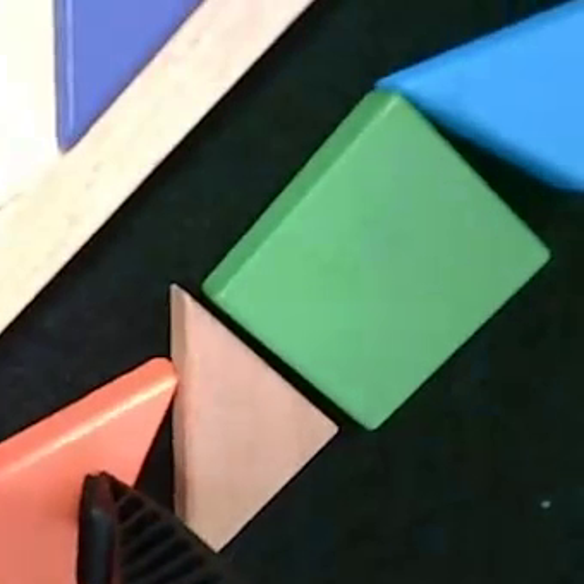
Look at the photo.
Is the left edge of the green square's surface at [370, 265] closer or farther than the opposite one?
closer
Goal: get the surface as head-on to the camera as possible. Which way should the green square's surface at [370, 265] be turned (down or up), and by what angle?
turn it 14° up
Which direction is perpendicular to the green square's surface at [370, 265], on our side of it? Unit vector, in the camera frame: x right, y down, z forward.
x=0.34, y=0.24, z=-0.91
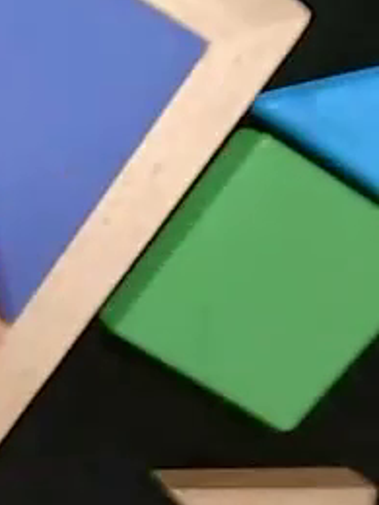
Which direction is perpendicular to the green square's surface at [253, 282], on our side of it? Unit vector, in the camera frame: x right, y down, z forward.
x=0.35, y=0.27, z=-0.90
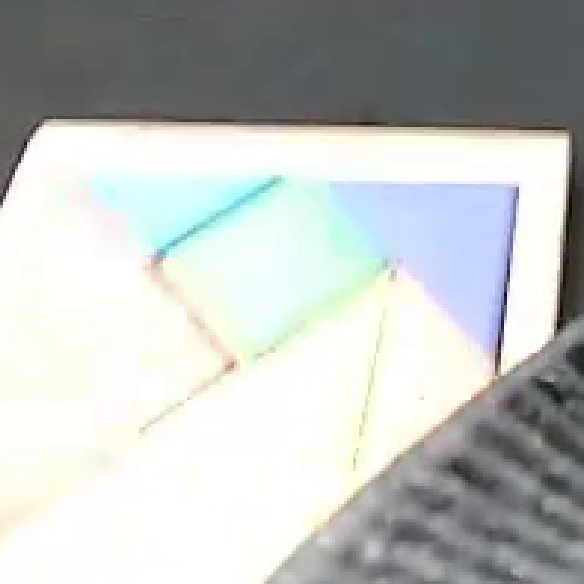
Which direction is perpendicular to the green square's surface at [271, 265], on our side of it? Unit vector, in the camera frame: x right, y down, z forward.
x=-0.21, y=-0.50, z=-0.84
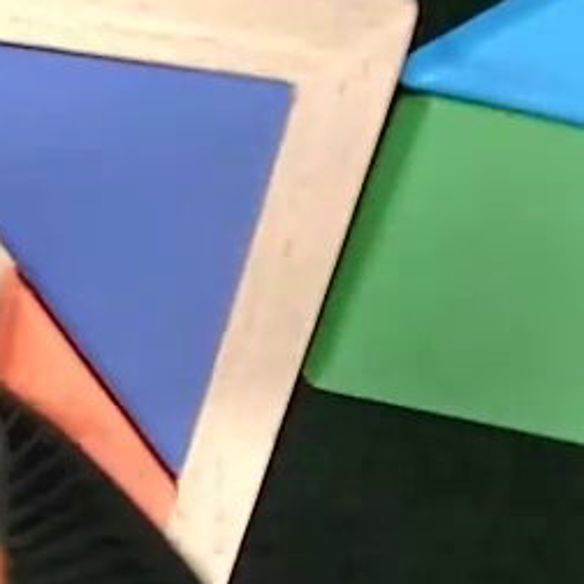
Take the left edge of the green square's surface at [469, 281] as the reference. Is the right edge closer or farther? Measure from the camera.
farther
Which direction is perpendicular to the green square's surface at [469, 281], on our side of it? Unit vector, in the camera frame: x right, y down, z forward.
x=0.23, y=0.37, z=-0.90
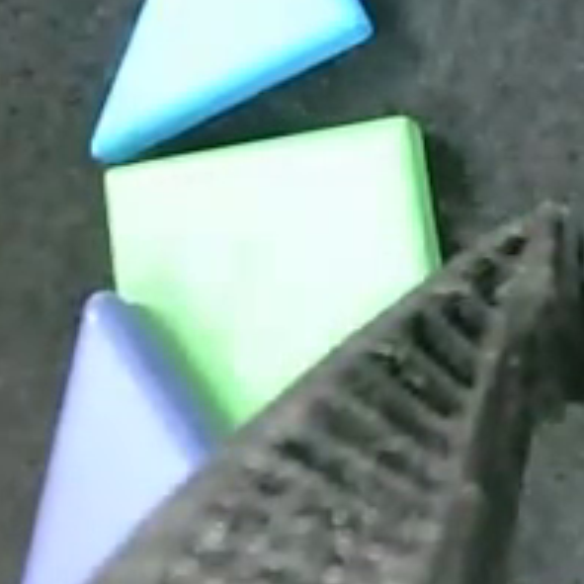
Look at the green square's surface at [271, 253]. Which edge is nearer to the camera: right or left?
right
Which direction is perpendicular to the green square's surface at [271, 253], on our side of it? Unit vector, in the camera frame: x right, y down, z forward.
x=-0.29, y=0.05, z=-0.95
